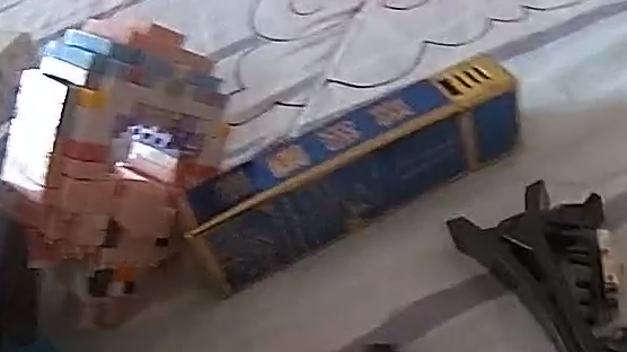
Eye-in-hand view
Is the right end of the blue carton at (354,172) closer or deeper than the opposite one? Deeper.
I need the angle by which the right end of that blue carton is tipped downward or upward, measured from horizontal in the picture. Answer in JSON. {"direction": "up", "degrees": 27}
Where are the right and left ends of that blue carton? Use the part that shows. (519,90) and (193,259)
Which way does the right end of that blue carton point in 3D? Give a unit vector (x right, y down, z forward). [0.89, -0.45, 0.10]
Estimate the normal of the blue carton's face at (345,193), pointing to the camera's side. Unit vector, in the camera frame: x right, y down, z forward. [0.31, 0.46, -0.83]
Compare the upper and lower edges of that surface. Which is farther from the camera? Lower.
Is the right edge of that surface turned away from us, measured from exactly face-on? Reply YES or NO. YES
